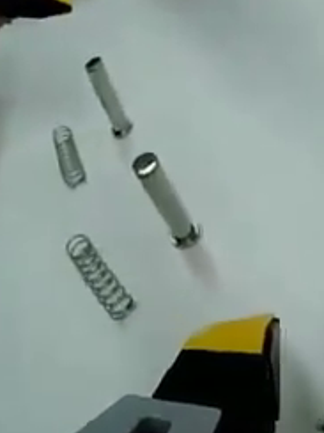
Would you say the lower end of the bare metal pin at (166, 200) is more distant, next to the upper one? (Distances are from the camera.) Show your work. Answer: Ends: lower (192, 244); upper (141, 154)
Axis, upper to lower (right, down, forward): [0.36, 0.55, 0.75]
Result: Yes.
